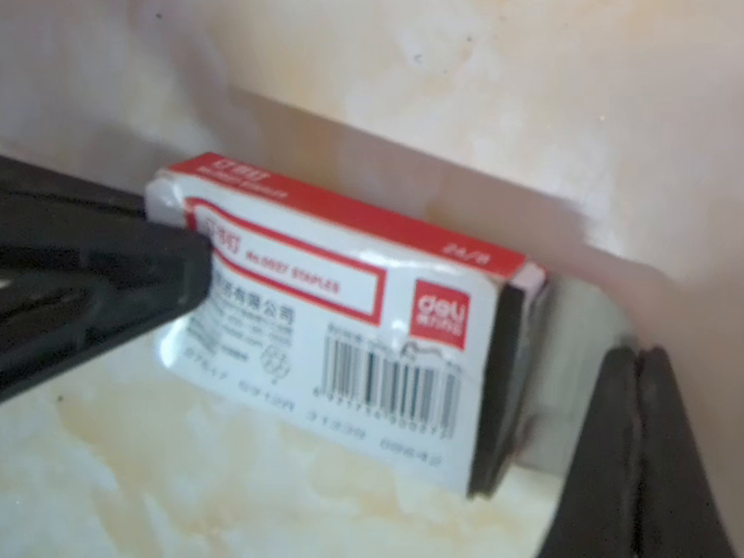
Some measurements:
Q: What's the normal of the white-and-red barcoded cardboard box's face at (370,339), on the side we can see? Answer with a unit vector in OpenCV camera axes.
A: x=-0.58, y=0.37, z=-0.73
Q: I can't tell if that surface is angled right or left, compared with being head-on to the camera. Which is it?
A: Left
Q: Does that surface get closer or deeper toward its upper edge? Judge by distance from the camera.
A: Closer
